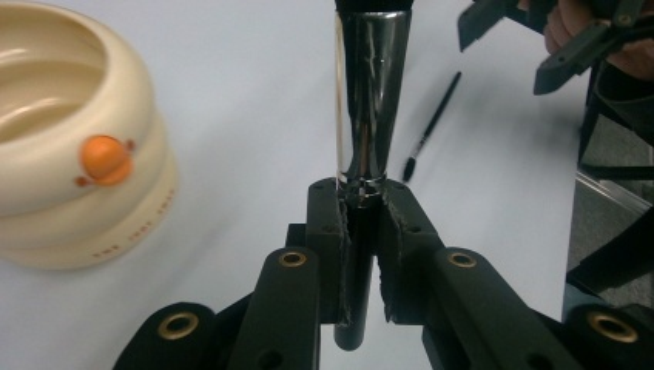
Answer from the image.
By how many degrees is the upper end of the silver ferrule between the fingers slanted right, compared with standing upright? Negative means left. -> -21
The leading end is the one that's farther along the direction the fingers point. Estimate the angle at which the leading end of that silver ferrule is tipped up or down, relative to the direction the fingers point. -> 73 degrees down.
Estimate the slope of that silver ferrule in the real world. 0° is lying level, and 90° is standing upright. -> 63 degrees.
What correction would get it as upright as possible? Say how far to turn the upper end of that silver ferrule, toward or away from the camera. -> Turn it 19 degrees toward the camera.
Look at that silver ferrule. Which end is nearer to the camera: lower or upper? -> Upper.
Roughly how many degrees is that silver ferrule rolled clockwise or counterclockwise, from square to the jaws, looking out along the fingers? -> 1 degree clockwise.
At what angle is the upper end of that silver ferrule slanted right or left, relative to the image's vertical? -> 4 degrees right.
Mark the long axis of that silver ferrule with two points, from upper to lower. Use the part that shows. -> 373,10 and 358,205
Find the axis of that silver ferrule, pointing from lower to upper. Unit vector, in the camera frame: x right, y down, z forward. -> x=0.01, y=-0.82, z=-0.57
